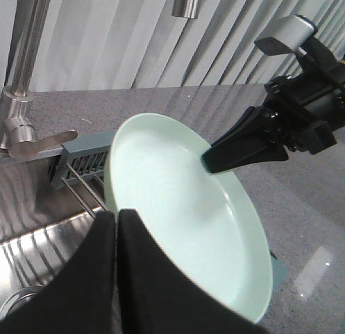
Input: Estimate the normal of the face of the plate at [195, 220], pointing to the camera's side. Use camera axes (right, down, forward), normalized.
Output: [0.67, -0.52, -0.54]
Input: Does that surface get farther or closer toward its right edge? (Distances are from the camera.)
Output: Farther
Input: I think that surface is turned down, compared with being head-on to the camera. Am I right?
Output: No
